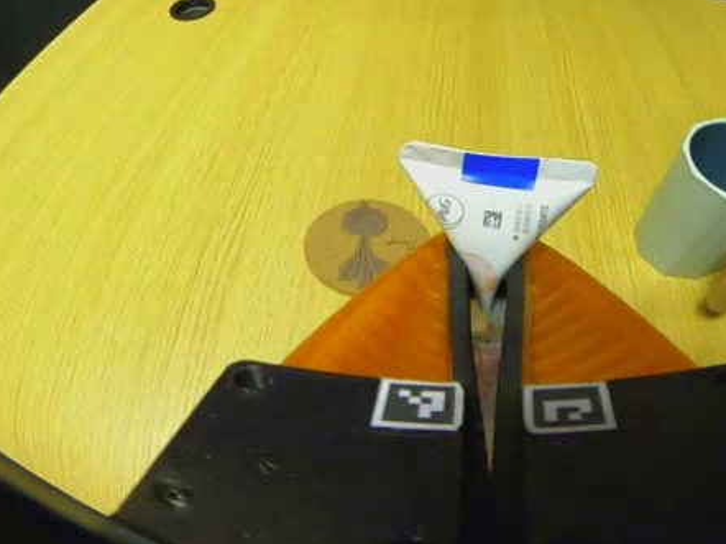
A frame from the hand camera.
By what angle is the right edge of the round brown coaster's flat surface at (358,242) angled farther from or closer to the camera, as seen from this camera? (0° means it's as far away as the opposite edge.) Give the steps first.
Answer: Normal (right, down, forward): x=-0.11, y=-0.42, z=-0.90
Result: Closer to the camera by 7°.
